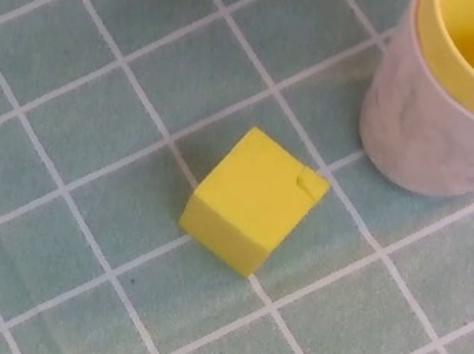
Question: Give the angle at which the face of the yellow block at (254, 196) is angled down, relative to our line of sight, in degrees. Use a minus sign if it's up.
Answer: -20

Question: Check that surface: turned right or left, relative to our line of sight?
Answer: Right

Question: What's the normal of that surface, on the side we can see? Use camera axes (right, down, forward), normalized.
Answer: x=0.20, y=-0.35, z=-0.92

